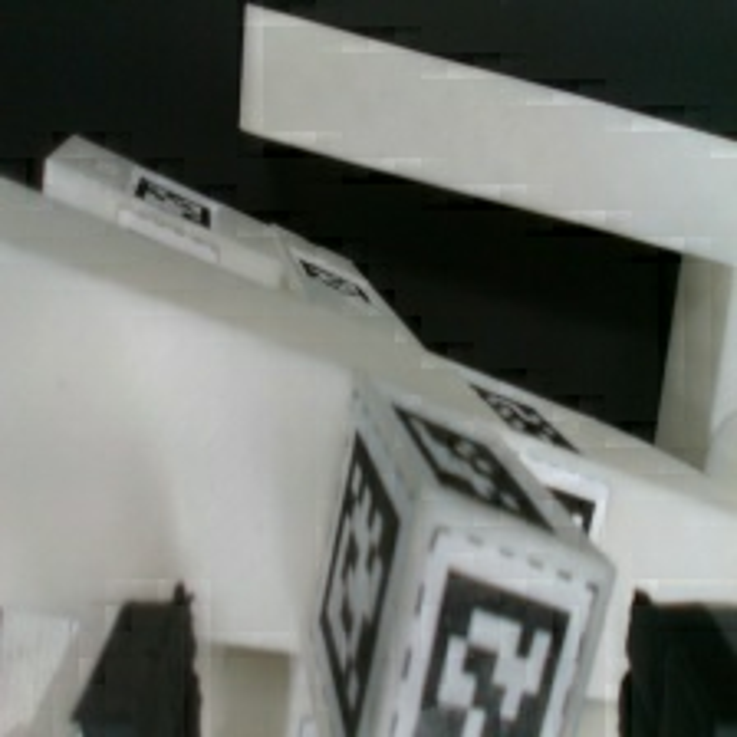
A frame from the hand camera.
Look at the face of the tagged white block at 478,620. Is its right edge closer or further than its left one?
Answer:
further
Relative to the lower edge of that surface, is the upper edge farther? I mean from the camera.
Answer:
no
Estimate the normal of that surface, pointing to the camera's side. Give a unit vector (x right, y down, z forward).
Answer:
[0.22, 0.28, -0.93]
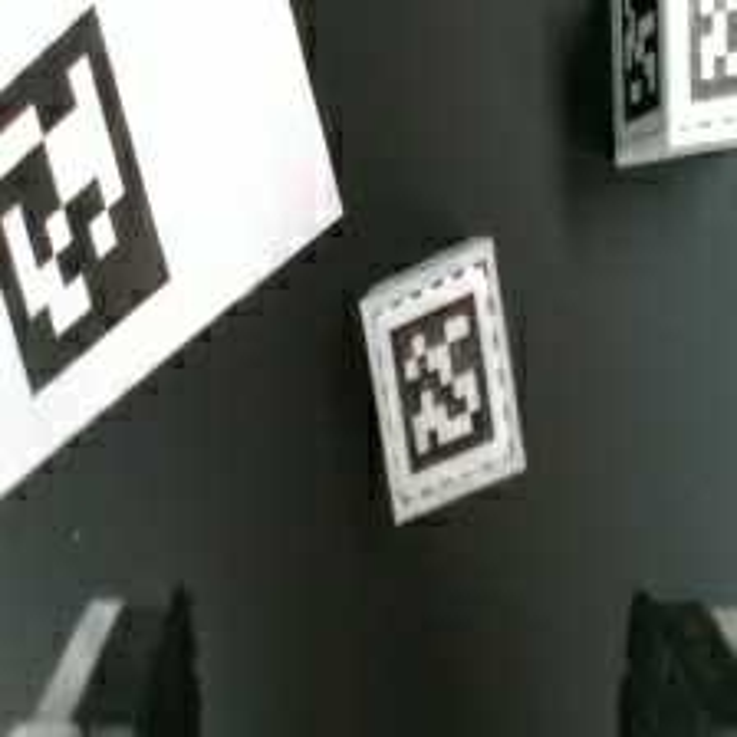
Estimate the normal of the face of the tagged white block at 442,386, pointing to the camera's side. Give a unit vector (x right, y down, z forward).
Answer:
[-0.08, 0.12, -0.99]
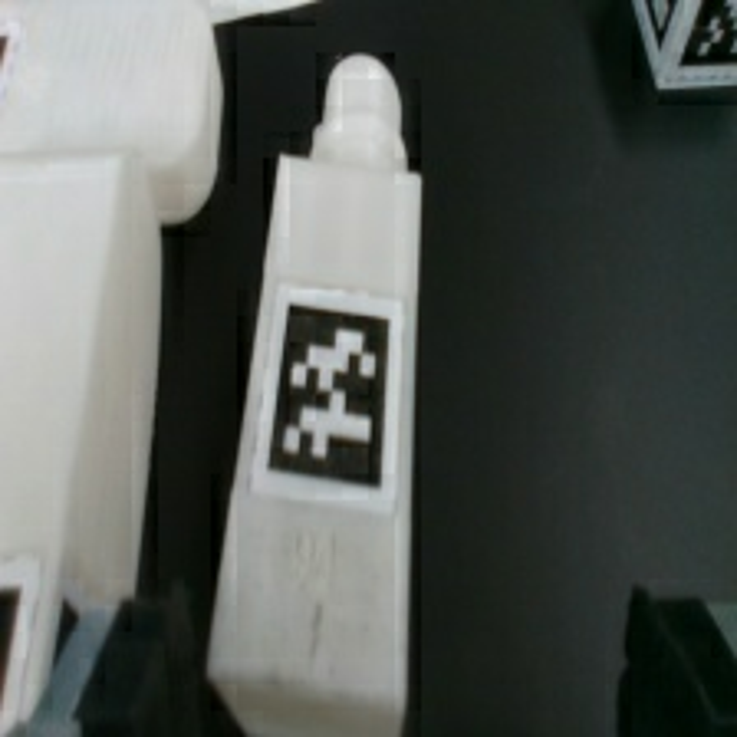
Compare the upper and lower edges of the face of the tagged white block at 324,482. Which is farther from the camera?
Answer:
upper
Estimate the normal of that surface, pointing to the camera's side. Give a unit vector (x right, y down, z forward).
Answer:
[0.00, -0.53, -0.85]
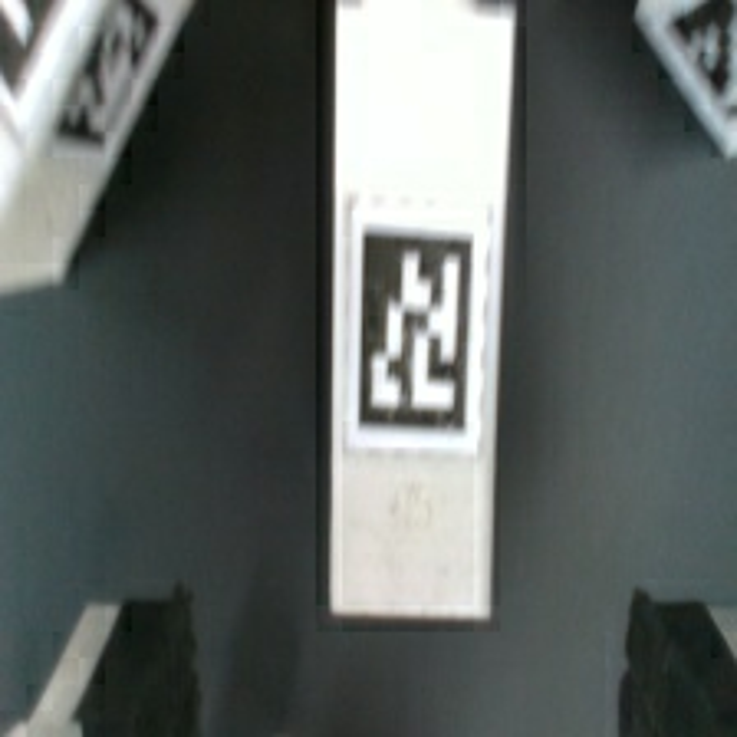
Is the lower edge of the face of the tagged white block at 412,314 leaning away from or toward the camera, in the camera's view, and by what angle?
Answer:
away by 6 deg
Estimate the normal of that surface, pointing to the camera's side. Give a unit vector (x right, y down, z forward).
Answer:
[0.02, 0.16, -0.99]
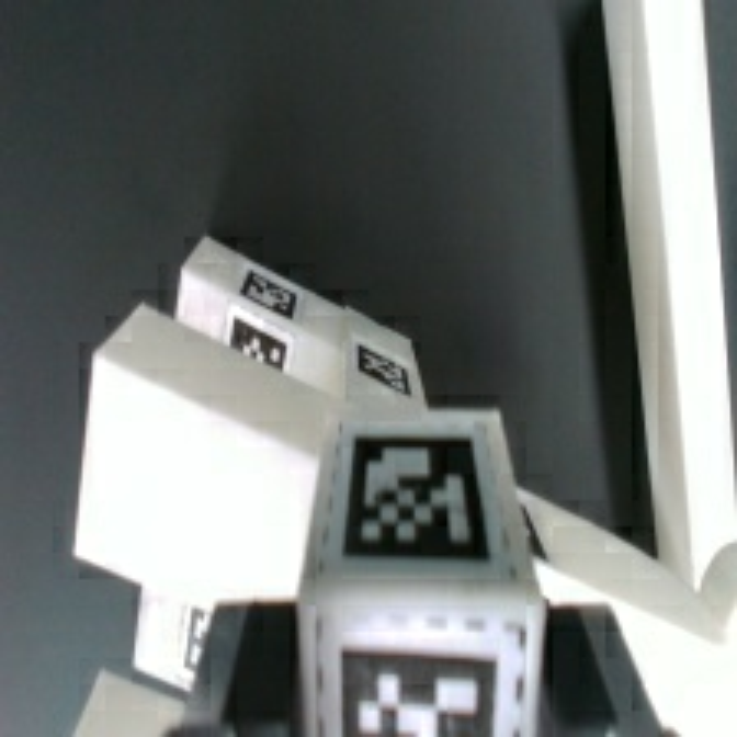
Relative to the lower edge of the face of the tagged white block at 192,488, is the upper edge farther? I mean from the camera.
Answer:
no
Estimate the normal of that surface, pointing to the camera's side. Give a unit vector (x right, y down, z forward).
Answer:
[0.04, 0.28, -0.96]
